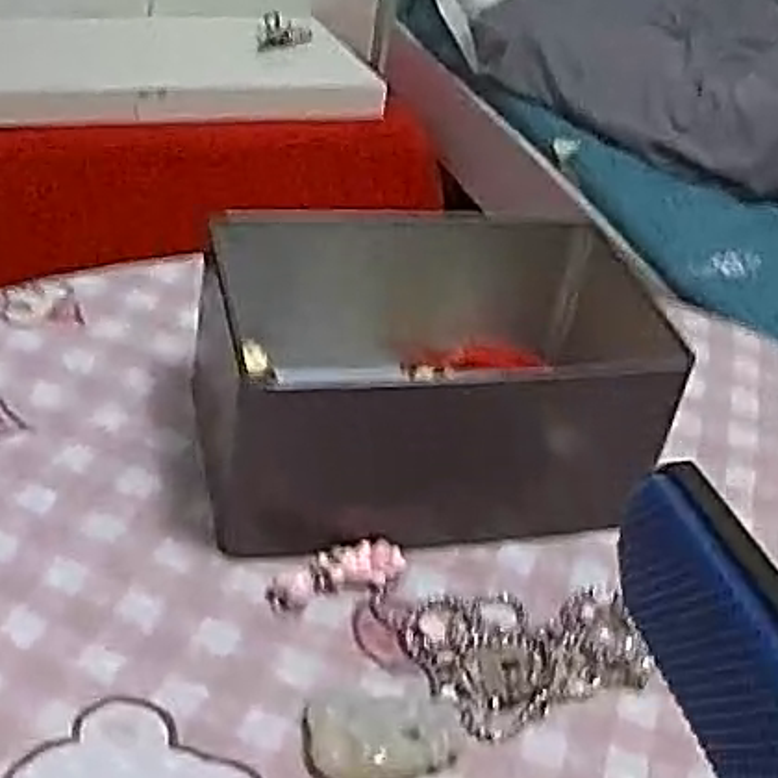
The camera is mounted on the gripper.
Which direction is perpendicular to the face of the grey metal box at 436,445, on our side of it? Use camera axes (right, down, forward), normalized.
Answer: [0.24, 0.60, -0.76]
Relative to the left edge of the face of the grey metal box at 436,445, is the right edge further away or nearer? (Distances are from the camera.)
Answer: further away
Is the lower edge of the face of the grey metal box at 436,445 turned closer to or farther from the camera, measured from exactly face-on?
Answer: farther from the camera
